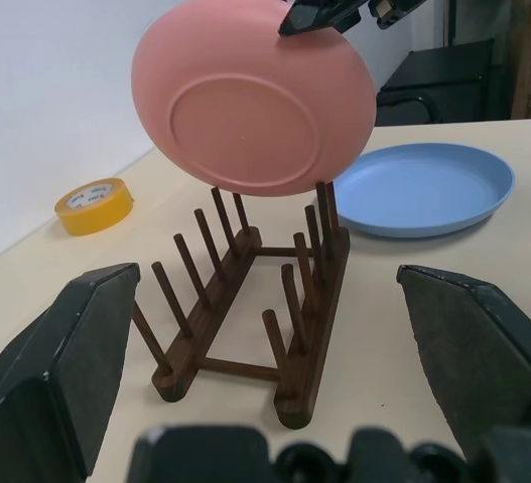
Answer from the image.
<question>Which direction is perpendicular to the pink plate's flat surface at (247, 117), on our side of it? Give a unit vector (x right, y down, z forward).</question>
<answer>[-0.20, 0.81, -0.55]</answer>
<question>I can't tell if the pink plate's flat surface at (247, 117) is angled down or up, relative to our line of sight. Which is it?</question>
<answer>down</answer>
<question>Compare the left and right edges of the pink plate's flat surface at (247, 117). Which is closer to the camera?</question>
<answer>right</answer>
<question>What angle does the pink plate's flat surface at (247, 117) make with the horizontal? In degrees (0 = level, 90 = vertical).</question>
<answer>72°</answer>
